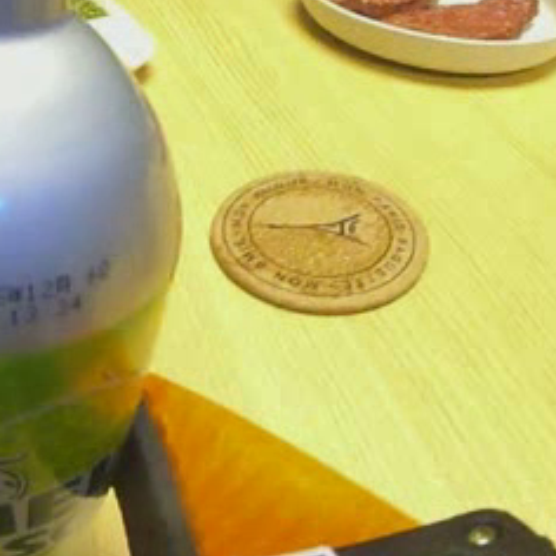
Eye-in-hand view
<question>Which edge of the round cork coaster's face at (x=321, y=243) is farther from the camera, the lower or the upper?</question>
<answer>Upper</answer>
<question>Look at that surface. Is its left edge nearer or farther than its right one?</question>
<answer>Nearer</answer>
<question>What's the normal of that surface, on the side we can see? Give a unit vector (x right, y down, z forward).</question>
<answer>x=0.15, y=-0.67, z=-0.73</answer>
